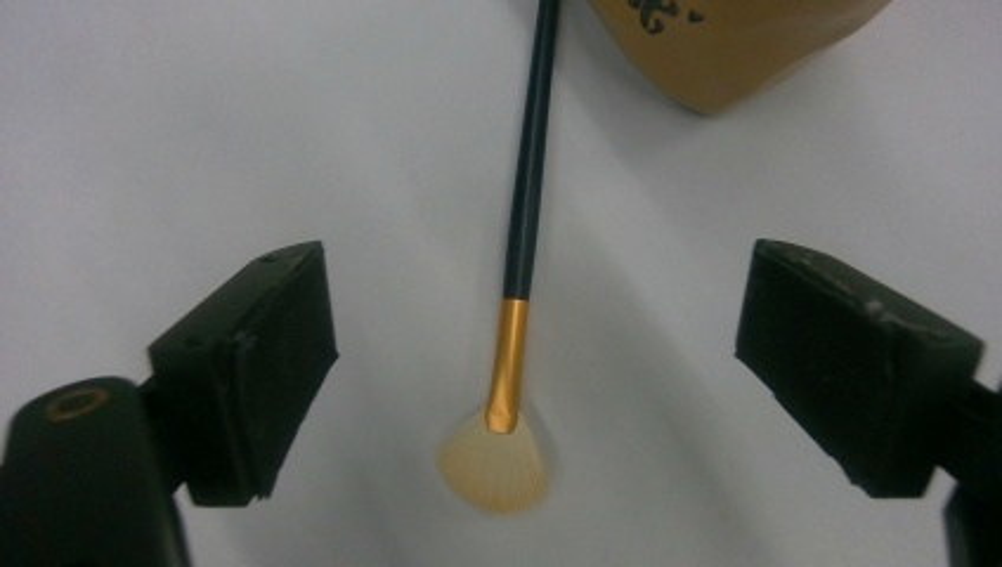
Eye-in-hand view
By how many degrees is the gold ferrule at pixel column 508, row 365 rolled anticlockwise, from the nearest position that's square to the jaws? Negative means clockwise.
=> -7
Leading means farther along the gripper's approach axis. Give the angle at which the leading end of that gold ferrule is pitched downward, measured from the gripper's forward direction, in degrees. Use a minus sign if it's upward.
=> -68
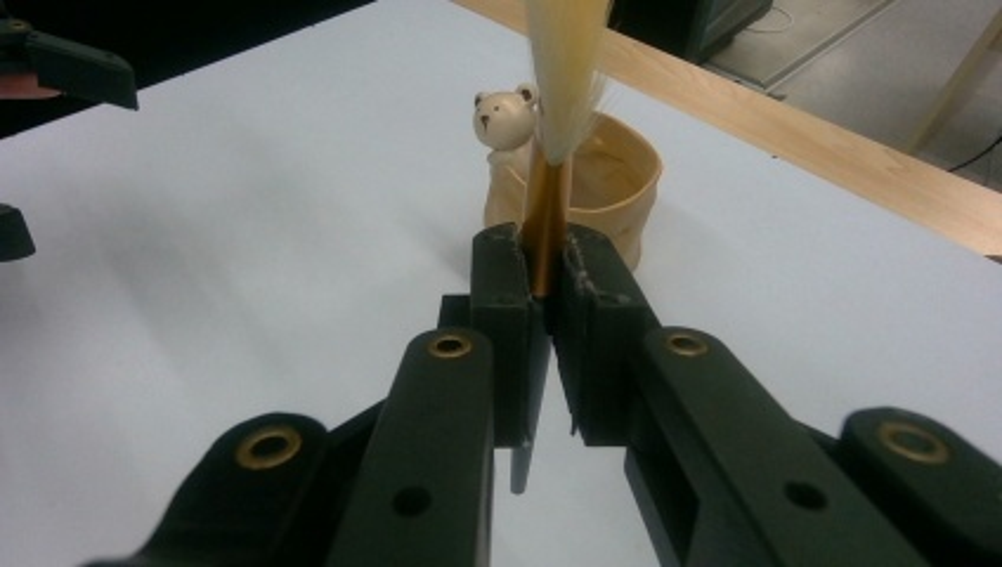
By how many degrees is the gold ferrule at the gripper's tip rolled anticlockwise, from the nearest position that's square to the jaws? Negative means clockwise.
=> -3
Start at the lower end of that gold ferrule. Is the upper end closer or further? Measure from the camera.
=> Closer.
